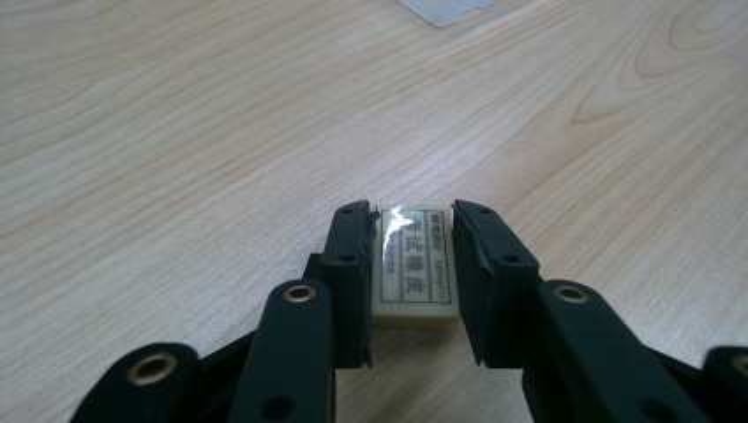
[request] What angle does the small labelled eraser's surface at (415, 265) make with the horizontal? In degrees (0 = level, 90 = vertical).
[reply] 4°
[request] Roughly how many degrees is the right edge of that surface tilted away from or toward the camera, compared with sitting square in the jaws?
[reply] 2° away from the camera
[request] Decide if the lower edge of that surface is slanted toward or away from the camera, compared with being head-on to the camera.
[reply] toward the camera
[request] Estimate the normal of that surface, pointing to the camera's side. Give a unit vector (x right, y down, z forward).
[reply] [0.04, -0.58, -0.81]
